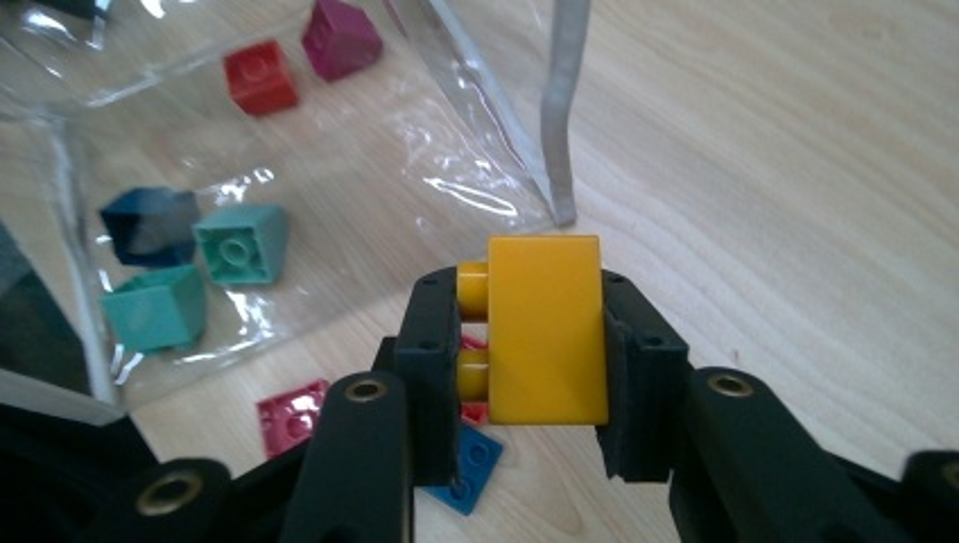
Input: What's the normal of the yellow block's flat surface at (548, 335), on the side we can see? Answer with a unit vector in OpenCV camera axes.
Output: x=-0.08, y=-0.22, z=-0.97
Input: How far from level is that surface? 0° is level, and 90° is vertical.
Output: 7 degrees
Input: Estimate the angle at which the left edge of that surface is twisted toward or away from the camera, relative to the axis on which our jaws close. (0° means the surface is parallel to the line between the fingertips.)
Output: 5 degrees away from the camera
